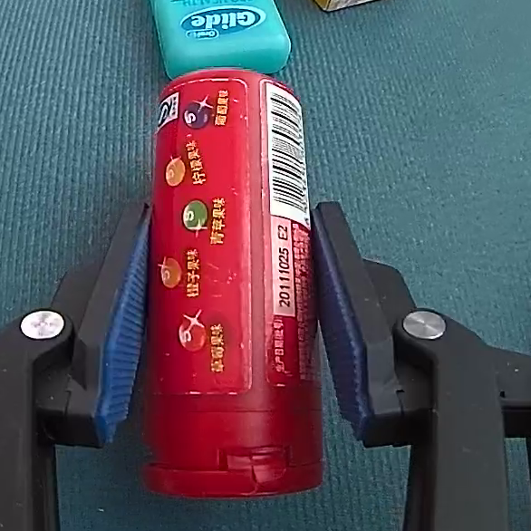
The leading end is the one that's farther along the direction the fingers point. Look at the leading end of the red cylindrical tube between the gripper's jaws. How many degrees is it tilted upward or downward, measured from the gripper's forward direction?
Upward by 41 degrees.

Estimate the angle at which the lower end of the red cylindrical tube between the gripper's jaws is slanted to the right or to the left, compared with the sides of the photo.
To the right by 1 degree.

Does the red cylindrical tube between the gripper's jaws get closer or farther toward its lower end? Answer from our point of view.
Closer.

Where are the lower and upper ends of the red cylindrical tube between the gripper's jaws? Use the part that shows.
(233,496) and (226,69)

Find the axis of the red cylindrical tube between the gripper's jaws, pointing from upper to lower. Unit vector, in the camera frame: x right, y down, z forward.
[0.04, 0.97, -0.25]

